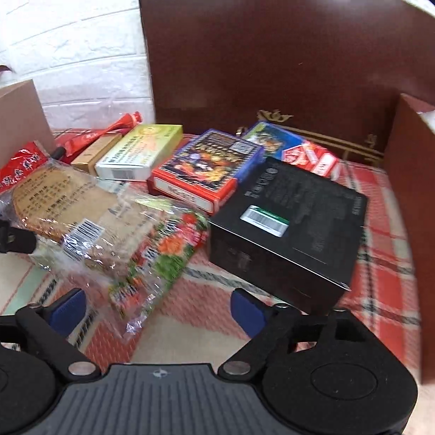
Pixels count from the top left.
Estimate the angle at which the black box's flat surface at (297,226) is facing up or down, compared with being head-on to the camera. 44 degrees up.
